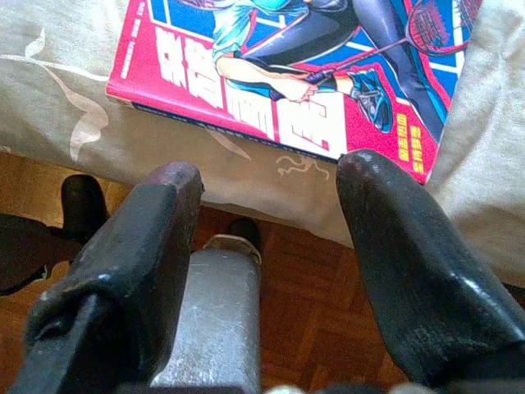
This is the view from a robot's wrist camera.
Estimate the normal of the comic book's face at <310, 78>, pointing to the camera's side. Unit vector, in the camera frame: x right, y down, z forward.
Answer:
x=-0.02, y=0.02, z=-1.00
